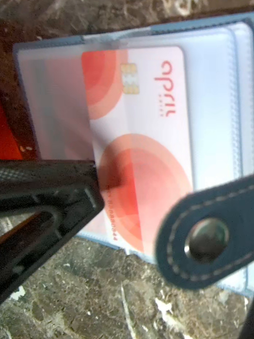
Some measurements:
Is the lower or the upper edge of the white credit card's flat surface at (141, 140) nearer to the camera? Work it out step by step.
Normal (right, down, forward): (-0.78, 0.27, -0.56)
Result: upper

